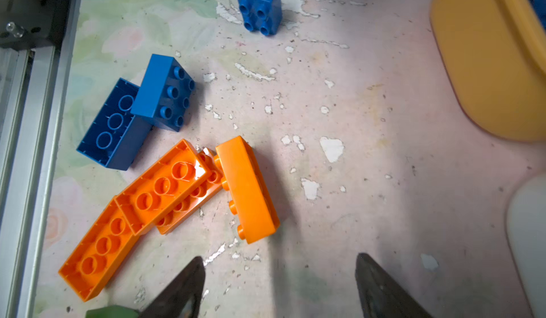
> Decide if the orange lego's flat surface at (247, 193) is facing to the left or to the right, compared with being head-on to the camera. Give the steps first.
Normal (right, down, forward): [-0.13, -0.18, -0.98]
Result: to the left
